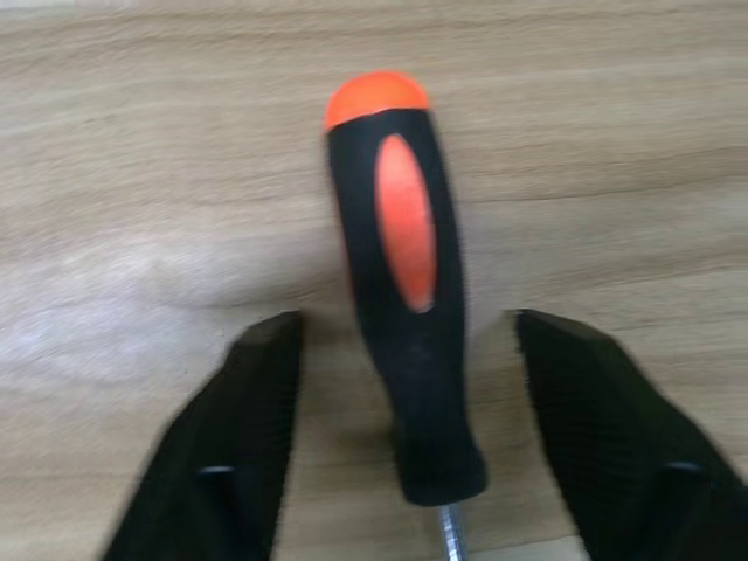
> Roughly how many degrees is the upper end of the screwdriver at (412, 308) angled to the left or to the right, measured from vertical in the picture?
To the left by 11 deg
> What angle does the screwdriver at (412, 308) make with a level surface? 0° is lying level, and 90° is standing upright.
1 deg
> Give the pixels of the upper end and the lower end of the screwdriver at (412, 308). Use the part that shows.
(367, 73) and (460, 560)
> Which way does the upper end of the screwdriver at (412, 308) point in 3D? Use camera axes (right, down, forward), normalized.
[-0.19, -0.98, -0.03]
